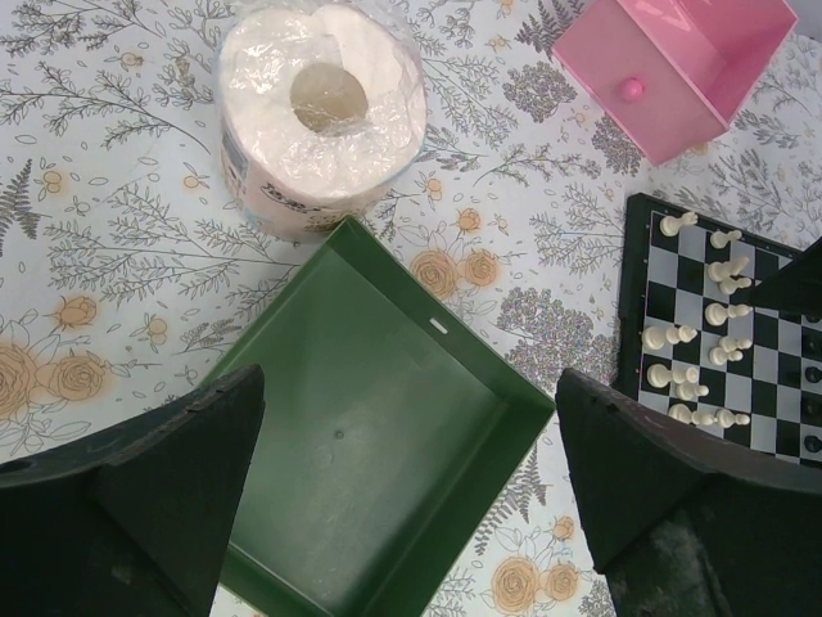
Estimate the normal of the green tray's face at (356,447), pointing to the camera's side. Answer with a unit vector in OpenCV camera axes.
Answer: x=0.33, y=-0.13, z=-0.93
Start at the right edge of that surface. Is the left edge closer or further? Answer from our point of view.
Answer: closer
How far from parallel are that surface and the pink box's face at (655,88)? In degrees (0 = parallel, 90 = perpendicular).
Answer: 90°
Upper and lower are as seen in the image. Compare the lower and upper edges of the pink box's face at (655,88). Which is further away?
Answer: the lower edge
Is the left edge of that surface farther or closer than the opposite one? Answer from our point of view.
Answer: farther
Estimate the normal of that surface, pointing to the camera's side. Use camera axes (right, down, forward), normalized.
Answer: x=-0.59, y=0.75, z=-0.31
